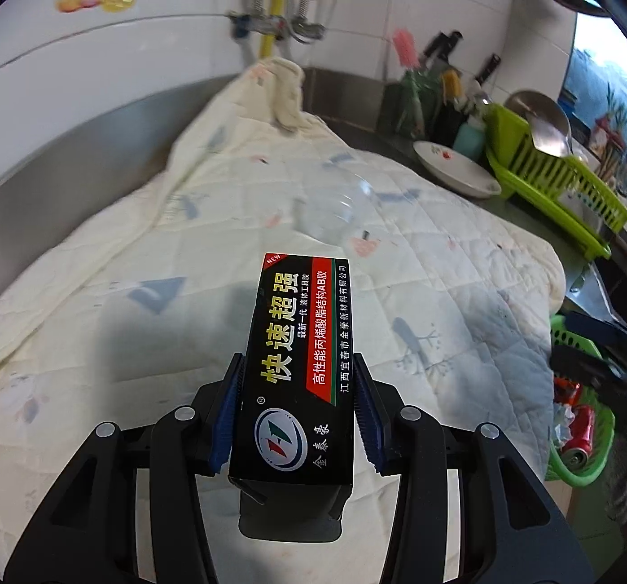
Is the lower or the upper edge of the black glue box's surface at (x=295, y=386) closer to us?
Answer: The lower edge
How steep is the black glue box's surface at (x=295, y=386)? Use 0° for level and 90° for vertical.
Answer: 4 deg
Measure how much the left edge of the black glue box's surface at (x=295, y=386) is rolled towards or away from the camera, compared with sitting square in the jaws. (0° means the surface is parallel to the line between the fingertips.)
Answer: 1 deg towards the camera
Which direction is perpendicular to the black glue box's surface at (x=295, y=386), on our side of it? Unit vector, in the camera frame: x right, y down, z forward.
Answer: [0.07, -0.63, -0.78]
